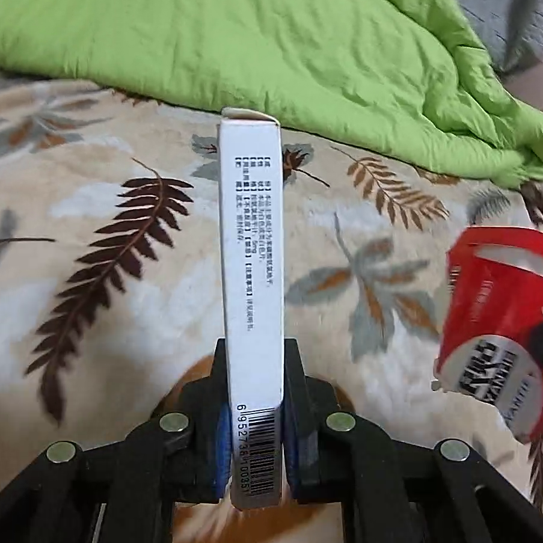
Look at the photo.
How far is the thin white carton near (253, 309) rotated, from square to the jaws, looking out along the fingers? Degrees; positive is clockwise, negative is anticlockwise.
-2
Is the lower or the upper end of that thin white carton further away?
lower
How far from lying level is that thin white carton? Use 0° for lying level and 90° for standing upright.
51 degrees
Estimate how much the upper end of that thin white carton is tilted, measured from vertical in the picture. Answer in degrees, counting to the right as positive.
-1
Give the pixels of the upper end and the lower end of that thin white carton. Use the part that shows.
(249, 107) and (259, 509)
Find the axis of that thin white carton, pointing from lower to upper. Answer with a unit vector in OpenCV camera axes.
[-0.01, -0.98, -0.19]
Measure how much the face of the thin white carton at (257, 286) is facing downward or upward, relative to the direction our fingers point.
up by 8 degrees
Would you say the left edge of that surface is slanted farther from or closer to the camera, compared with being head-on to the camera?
closer
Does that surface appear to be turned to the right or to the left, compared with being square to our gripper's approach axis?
right
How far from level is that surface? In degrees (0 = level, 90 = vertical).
53 degrees
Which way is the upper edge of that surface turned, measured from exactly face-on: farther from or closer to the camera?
closer
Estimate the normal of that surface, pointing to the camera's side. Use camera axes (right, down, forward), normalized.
[0.22, 0.18, -0.96]
